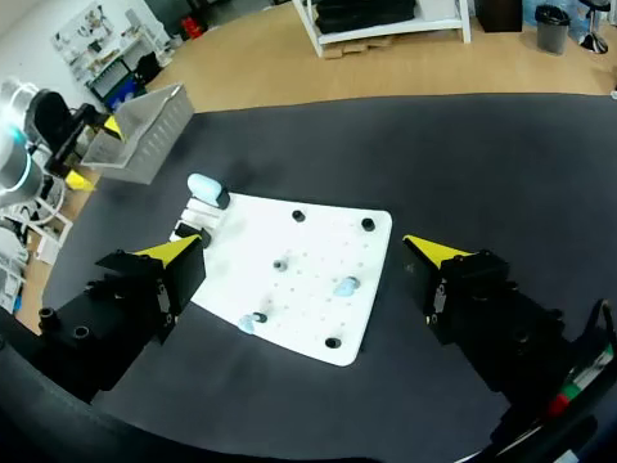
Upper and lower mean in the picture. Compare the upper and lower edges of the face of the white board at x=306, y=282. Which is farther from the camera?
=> Upper
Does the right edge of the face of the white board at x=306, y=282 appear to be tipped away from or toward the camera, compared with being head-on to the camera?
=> Toward
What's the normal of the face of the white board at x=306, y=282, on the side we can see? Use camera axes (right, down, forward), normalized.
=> (-0.37, -0.39, -0.84)
